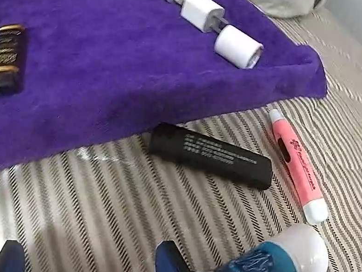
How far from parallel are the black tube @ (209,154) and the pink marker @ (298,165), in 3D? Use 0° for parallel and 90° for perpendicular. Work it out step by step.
Ends: right (273,177); left (143,134)
Axis, left to right (right, down, forward): (0.95, 0.29, 0.12)
Other ends: upper (272,109); lower (319,224)
Other axis, lower to upper: (-0.25, -0.81, 0.53)
Result: 66°
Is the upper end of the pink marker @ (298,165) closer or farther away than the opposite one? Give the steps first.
Ends: upper (272,109); lower (319,224)
Axis, lower to upper (right, down, forward): (-0.25, -0.81, 0.53)
Result: farther away
